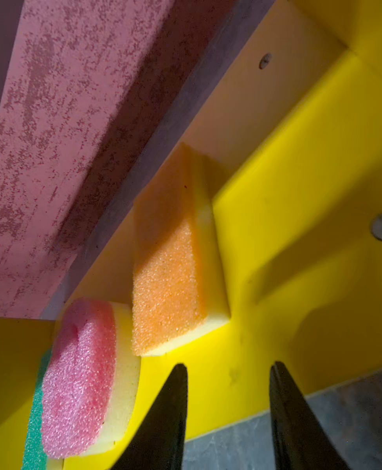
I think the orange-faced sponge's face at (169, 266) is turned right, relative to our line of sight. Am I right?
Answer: Nope.
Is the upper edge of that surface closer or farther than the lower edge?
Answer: Farther.
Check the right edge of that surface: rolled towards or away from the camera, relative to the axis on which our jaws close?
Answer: Towards.
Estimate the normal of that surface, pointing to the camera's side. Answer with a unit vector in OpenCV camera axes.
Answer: [-0.78, -0.23, -0.59]
